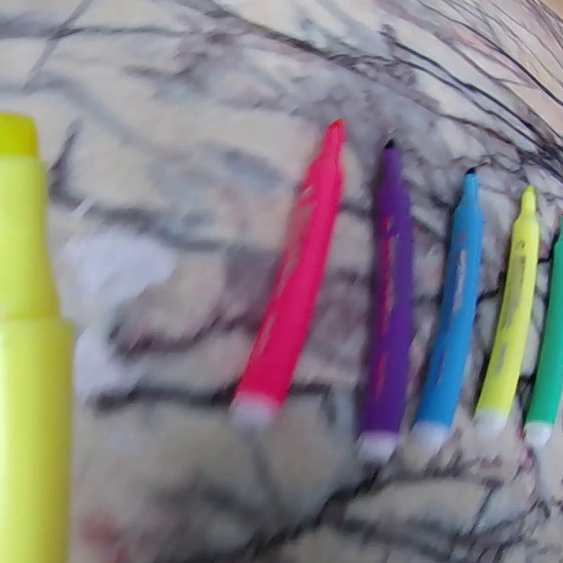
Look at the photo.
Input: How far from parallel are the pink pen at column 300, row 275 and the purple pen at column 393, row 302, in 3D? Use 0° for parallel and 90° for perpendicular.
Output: 9°
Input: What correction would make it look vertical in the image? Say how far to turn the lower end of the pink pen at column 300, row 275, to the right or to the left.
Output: turn it right by 16°
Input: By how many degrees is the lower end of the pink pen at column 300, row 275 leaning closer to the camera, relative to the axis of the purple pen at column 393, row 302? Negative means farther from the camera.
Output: 2
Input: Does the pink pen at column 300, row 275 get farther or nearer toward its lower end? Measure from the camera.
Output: nearer
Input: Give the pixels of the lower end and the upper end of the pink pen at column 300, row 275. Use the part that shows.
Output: column 247, row 428 and column 335, row 118
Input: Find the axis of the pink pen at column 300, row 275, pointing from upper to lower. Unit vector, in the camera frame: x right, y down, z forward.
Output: [-0.28, 0.85, -0.45]
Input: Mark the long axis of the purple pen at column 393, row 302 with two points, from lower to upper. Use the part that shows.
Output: column 373, row 463 and column 389, row 141
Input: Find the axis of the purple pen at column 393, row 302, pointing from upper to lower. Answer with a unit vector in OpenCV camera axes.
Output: [-0.13, 0.89, -0.43]
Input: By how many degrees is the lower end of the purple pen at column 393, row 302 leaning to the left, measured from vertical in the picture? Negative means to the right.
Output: 3
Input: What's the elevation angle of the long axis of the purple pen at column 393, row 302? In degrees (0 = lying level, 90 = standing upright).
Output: 2°
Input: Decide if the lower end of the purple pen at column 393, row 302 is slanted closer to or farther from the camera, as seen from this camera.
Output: closer
